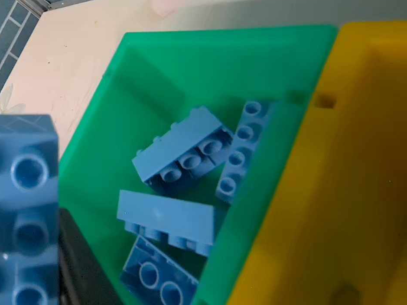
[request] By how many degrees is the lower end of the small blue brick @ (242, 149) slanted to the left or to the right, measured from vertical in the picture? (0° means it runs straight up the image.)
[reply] 21° left
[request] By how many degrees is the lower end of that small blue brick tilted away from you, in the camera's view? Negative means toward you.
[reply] -18
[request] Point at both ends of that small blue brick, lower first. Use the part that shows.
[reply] (222, 200) and (261, 98)
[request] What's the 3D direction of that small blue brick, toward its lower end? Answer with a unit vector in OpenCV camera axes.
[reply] (-0.39, 0.89, -0.25)
